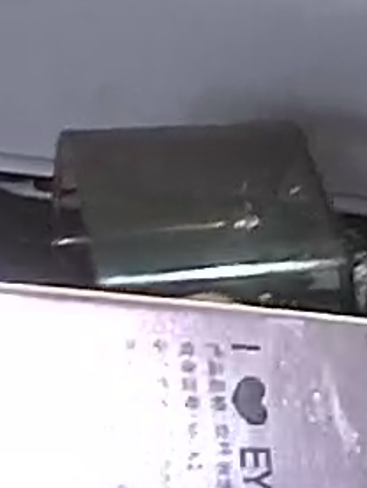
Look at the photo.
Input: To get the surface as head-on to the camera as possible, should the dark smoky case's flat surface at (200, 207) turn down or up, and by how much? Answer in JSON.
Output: {"turn": "down", "degrees": 43}
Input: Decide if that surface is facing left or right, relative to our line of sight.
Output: Right.
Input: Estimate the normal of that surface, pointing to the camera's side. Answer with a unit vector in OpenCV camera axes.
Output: [0.16, -0.64, -0.75]
